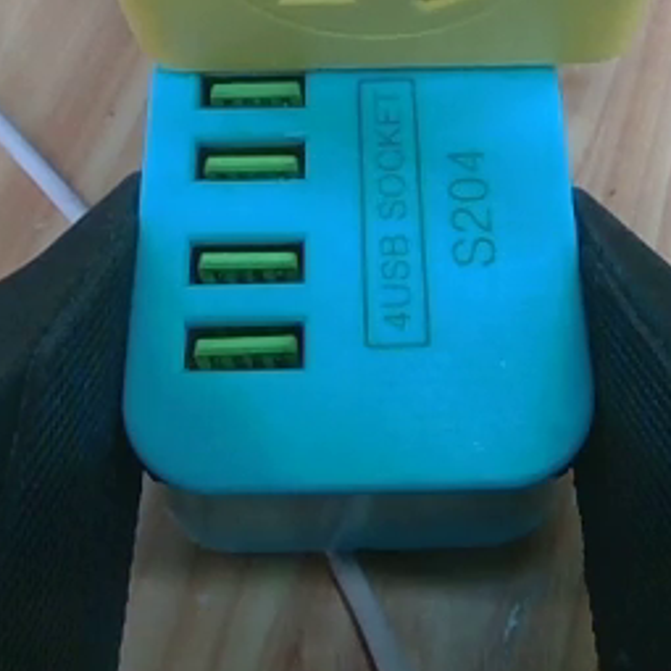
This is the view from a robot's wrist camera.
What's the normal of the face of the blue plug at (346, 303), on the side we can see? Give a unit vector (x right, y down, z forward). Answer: (-0.03, -0.29, -0.96)
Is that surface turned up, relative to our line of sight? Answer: Yes.
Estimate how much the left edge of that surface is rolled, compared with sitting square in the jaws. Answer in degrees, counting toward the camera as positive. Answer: 0
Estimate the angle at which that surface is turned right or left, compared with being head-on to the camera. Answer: Left by 2 degrees.
